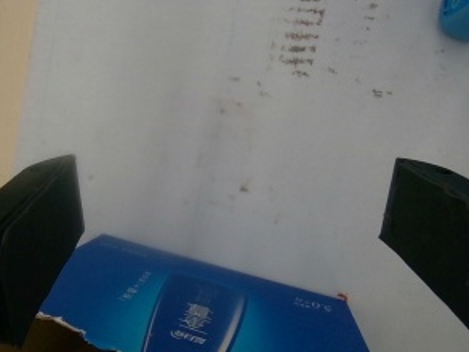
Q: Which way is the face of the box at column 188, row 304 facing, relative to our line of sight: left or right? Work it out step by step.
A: Normal (right, down, forward): [0.23, -0.97, -0.11]
Result: right
